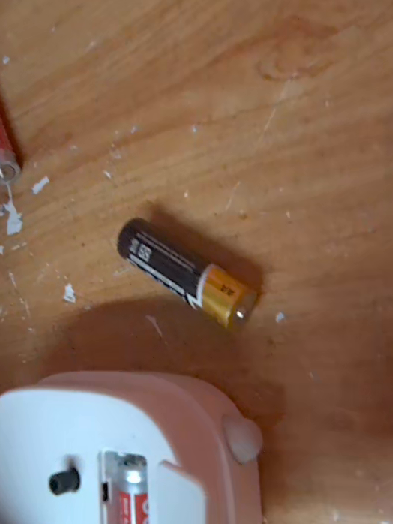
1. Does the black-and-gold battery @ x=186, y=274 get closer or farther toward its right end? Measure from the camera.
closer
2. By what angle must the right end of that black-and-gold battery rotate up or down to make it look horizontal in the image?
turn it up by 33°
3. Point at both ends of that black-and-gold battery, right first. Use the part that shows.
x=249, y=315 and x=120, y=231
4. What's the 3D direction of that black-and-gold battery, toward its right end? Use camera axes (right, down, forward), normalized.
x=0.74, y=0.43, z=-0.52
